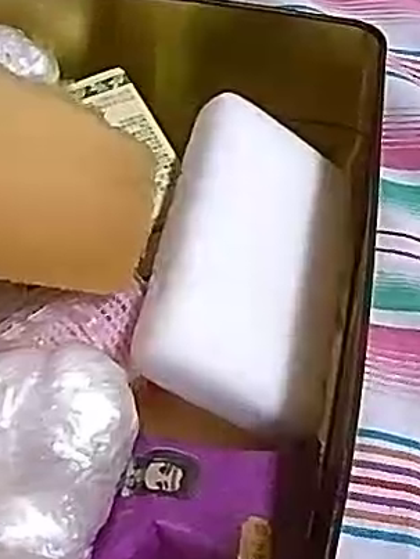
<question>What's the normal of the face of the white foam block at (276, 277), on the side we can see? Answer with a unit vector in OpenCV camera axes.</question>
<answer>(0.57, -0.36, -0.74)</answer>
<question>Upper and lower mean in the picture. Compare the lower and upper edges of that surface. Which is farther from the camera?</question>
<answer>the upper edge</answer>
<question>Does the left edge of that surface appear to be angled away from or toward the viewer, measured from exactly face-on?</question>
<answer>toward the viewer</answer>
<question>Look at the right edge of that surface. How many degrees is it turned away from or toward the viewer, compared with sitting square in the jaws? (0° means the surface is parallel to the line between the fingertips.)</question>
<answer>away from the viewer by 34 degrees</answer>
